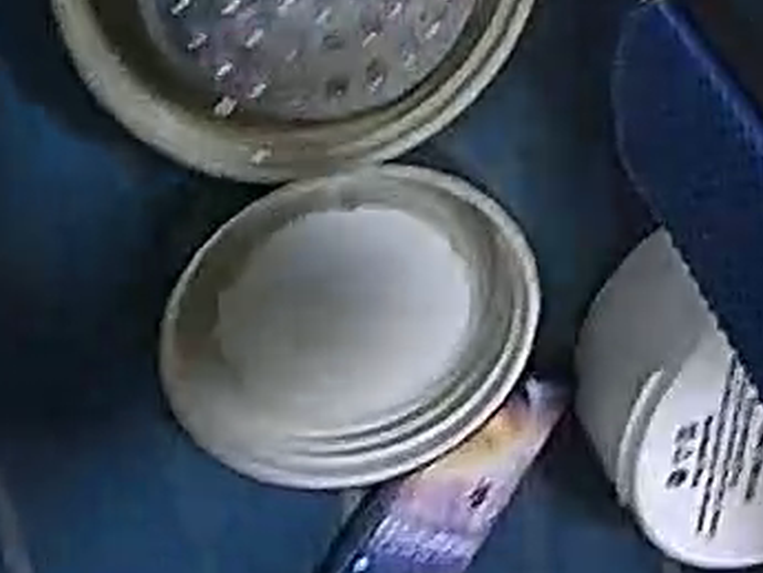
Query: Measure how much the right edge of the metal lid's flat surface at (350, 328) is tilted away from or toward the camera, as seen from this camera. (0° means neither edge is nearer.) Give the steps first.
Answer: Normal (right, down, forward): x=0.13, y=0.36, z=-0.92
Result: away by 7 degrees
